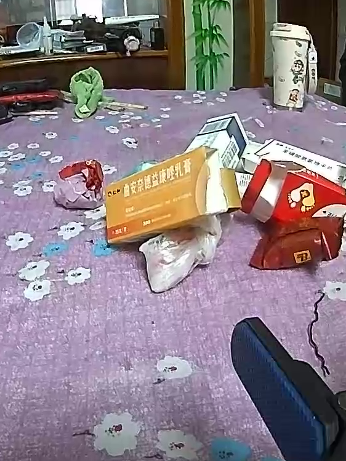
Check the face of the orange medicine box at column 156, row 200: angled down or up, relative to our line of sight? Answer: up
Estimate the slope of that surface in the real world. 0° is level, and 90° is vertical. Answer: 63°
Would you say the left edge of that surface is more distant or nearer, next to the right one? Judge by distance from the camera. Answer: more distant
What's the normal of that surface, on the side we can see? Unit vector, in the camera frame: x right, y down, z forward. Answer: [-0.68, -0.16, -0.72]
